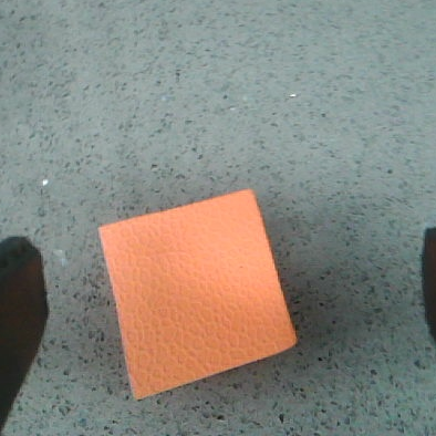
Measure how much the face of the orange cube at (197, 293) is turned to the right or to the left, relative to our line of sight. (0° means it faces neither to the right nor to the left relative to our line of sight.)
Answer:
right by 3 deg
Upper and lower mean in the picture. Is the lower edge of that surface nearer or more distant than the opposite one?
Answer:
nearer
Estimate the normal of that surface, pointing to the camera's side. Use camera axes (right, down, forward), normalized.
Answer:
[0.09, -0.30, -0.95]
